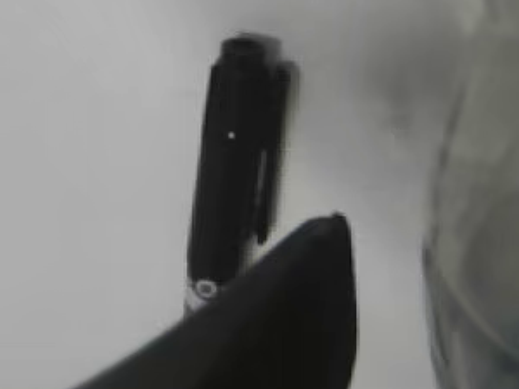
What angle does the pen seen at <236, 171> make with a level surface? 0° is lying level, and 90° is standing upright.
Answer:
0°
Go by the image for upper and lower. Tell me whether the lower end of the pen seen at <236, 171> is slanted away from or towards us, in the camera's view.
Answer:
away
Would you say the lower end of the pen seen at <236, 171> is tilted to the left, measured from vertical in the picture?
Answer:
yep
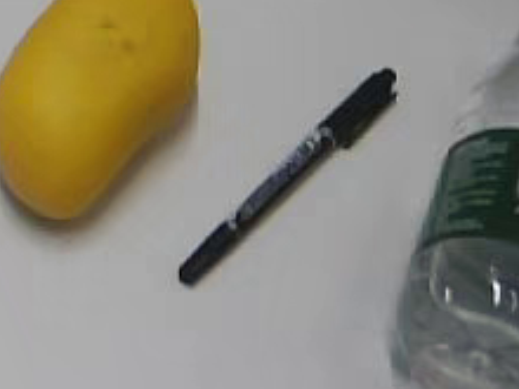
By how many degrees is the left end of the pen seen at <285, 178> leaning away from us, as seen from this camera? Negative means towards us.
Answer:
-37
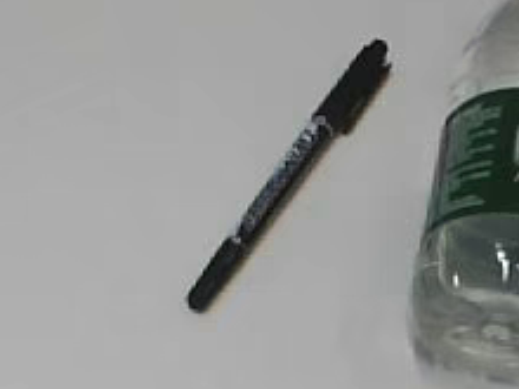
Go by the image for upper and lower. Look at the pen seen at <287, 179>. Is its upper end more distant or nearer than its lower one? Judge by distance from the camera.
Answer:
more distant
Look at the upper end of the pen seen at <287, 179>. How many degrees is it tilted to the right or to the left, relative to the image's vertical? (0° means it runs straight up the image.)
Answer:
right by 37°
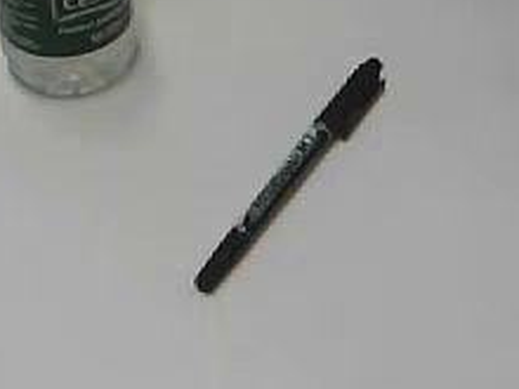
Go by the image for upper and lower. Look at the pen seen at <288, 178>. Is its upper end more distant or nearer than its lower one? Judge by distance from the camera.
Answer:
more distant
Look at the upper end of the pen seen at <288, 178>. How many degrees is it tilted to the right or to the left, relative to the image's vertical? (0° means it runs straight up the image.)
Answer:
right by 39°
